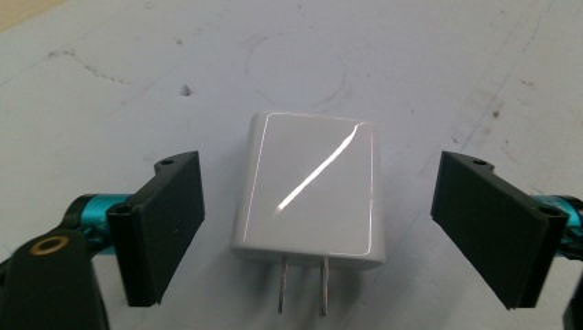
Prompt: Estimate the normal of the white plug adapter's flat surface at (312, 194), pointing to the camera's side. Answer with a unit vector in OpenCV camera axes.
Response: x=0.05, y=-0.42, z=-0.90

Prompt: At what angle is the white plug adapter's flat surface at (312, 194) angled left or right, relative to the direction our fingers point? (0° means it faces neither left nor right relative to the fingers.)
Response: right by 4 degrees

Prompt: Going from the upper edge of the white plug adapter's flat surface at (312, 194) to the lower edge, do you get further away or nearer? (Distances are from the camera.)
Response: nearer

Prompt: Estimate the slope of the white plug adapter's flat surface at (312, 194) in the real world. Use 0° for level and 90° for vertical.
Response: 2 degrees

